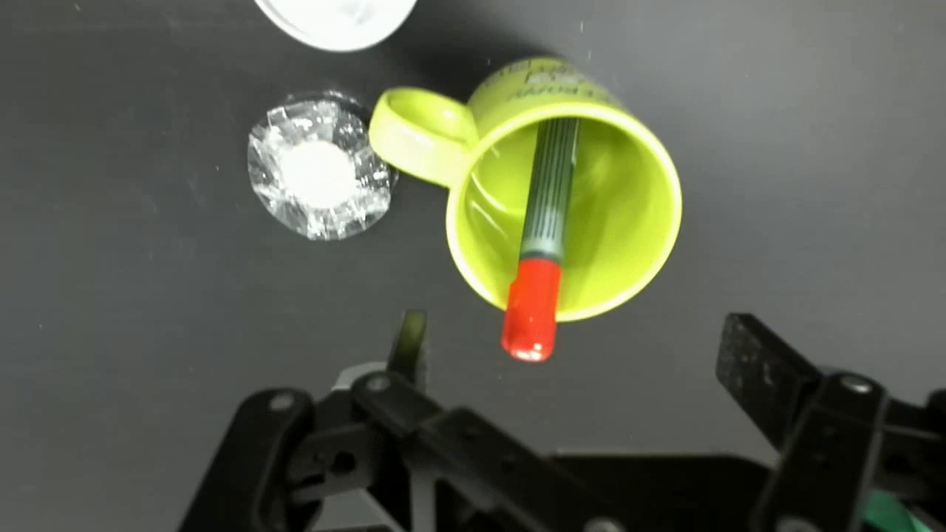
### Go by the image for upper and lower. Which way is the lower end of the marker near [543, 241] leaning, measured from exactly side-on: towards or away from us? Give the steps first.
Ends: lower [528, 361]; upper [559, 117]
Axis, upper to lower (right, down, forward): x=-0.17, y=0.86, z=-0.48
Result: Towards.

